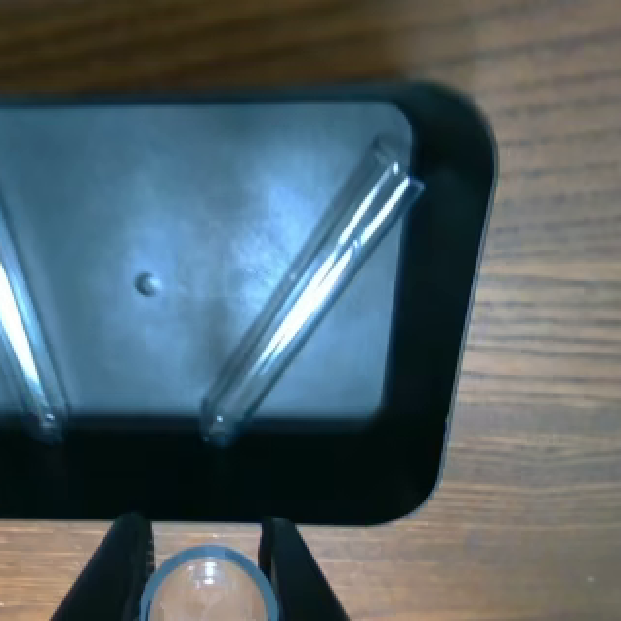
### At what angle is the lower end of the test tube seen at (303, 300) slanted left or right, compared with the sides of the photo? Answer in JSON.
{"direction": "left", "degrees": 36}

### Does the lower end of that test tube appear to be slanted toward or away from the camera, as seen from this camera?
away

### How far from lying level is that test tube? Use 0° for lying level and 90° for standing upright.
1 degree

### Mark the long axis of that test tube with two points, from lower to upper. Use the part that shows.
(202, 437) and (412, 151)

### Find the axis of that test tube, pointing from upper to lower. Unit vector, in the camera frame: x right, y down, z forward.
x=-0.57, y=0.77, z=0.29

